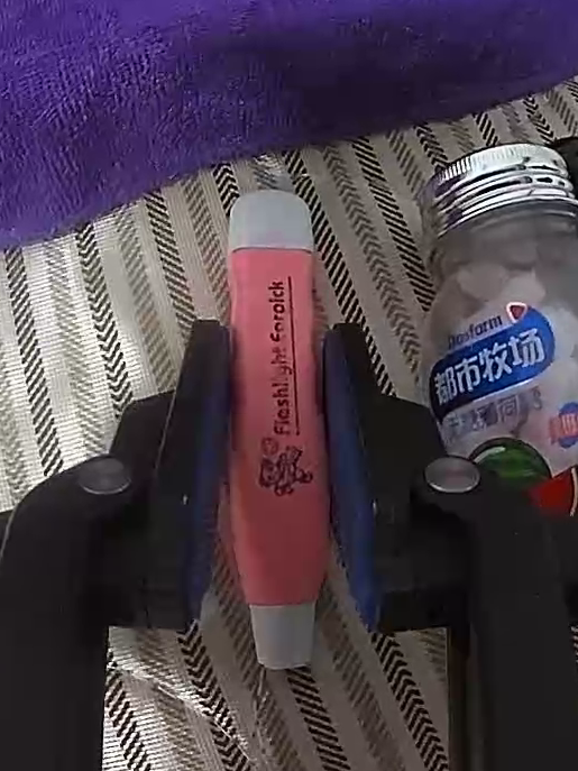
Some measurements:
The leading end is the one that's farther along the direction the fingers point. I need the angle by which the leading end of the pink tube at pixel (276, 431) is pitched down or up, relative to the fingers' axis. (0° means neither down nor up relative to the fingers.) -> Up by 46 degrees.
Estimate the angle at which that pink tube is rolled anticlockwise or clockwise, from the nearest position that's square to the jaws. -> Anticlockwise by 3 degrees.
